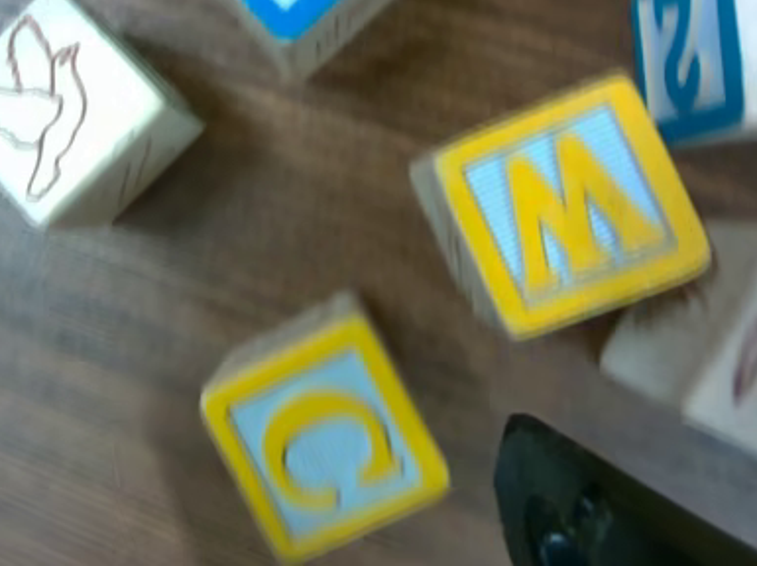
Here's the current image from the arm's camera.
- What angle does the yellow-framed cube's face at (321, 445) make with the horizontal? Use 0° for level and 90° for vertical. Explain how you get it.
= Normal (right, down, forward): [0.09, 0.11, -0.99]
Up: [0.07, 0.11, -0.99]
Result: 1°.
